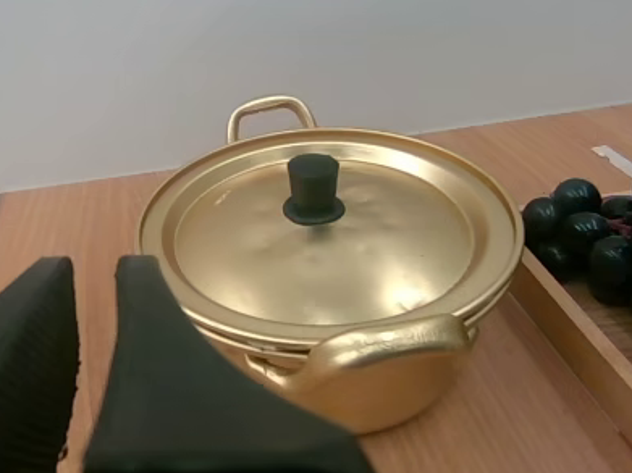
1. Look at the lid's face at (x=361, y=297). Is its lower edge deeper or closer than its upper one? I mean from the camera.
Closer.
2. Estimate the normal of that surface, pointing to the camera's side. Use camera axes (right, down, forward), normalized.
x=-0.03, y=-0.82, z=-0.57
